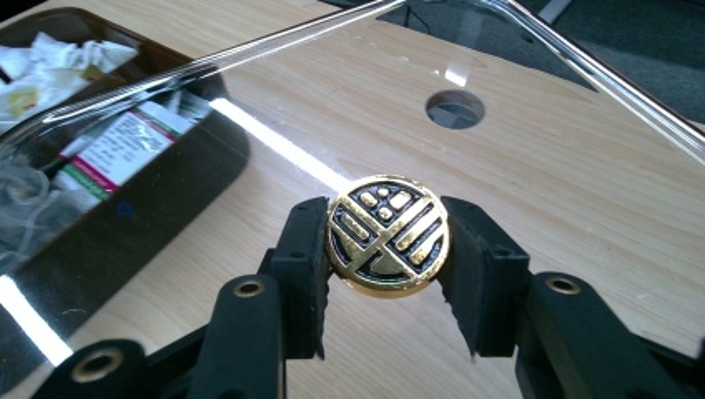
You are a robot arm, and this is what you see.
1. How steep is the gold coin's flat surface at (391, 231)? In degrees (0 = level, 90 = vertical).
7 degrees
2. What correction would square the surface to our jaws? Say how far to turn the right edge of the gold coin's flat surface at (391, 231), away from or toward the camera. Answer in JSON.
{"turn": "away", "degrees": 6}
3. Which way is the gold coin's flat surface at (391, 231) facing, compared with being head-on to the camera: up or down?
up
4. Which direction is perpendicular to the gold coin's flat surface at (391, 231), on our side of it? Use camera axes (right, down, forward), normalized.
x=-0.09, y=-0.46, z=-0.88
